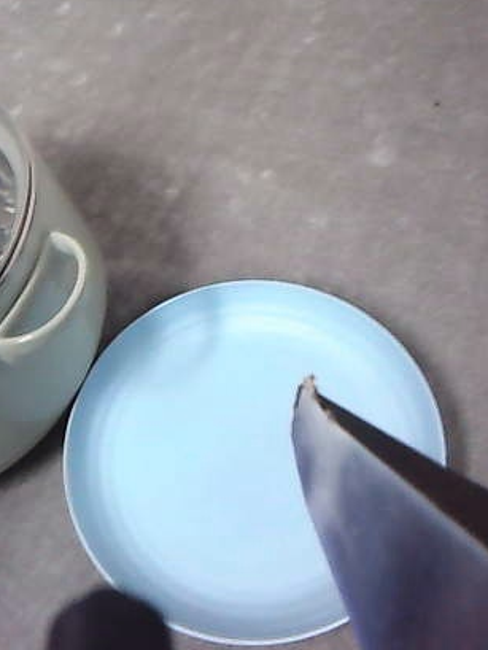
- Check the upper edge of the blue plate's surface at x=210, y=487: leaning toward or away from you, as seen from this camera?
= Away.
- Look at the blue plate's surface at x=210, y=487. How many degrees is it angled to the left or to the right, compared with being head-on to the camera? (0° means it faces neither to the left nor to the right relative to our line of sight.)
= 11 deg left.
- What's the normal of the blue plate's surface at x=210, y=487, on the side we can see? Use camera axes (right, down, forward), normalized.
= x=-0.15, y=-0.50, z=-0.86
